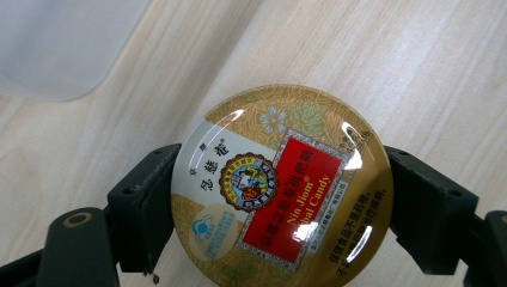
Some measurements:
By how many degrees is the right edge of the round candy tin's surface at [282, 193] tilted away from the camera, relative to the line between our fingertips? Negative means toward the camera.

-2

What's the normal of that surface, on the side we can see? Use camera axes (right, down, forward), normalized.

[-0.03, 0.05, -1.00]

